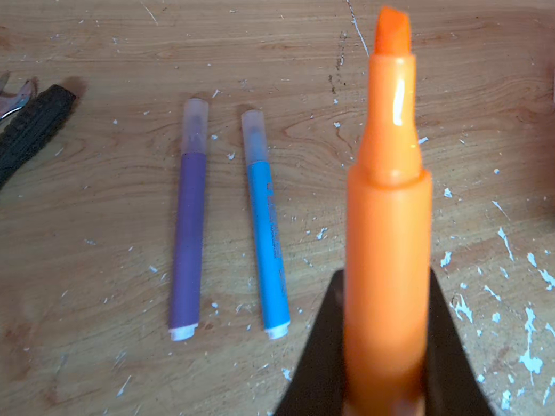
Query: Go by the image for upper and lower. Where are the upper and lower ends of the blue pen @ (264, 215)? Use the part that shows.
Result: (252, 109) and (278, 338)
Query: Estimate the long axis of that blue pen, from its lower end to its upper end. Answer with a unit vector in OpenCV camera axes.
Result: [-0.17, -0.97, 0.14]
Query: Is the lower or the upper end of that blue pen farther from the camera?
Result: The upper end
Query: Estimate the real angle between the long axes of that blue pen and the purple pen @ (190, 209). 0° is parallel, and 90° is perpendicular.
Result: 6°
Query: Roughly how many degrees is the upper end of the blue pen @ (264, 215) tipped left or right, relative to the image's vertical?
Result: 7° left
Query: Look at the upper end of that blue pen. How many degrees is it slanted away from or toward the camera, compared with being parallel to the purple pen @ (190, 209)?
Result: 1° toward the camera
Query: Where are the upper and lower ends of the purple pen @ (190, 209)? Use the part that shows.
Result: (197, 98) and (182, 340)
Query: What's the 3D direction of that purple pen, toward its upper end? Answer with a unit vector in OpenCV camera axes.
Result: [-0.07, -0.99, 0.16]
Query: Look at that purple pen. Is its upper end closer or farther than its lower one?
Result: Farther
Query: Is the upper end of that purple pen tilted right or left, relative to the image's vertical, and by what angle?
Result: 4° right
